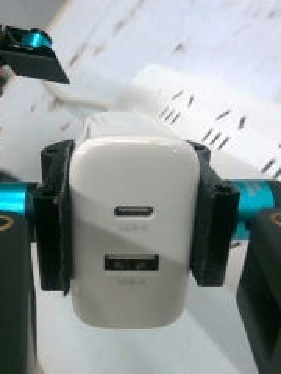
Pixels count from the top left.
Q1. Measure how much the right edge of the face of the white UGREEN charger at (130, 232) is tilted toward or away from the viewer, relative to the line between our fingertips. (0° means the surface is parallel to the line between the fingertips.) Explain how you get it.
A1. Normal (right, down, forward): [0.10, 0.28, -0.95]
Line between the fingertips: [0.99, 0.01, 0.14]
Result: 2° toward.

